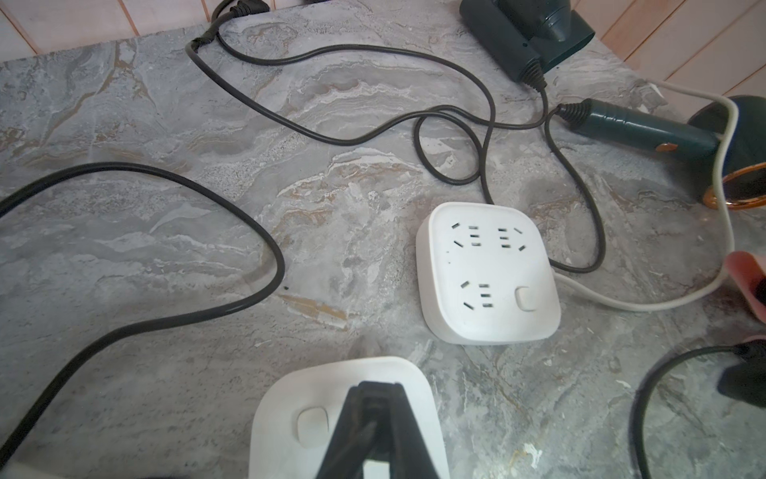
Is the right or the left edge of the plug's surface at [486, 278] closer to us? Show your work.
Normal (right, down, forward): [0.23, -0.41, -0.88]
Result: the left edge
